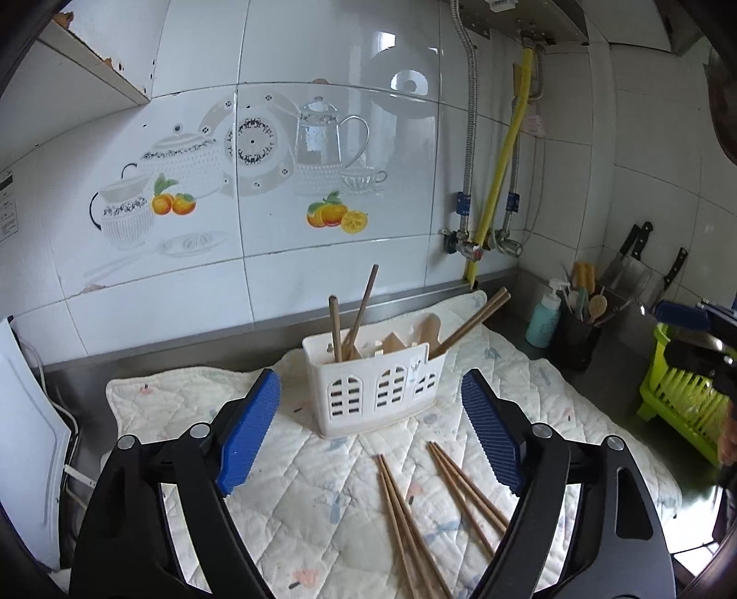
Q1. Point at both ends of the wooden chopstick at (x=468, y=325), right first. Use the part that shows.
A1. (x=508, y=291) and (x=427, y=358)

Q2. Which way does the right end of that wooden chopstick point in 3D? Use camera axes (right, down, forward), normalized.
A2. x=0.61, y=-0.64, z=-0.47

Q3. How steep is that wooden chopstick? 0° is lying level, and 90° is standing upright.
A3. 53 degrees

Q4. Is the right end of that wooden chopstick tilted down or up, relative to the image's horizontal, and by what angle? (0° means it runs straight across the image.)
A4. up by 40 degrees

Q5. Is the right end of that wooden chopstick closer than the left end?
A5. yes

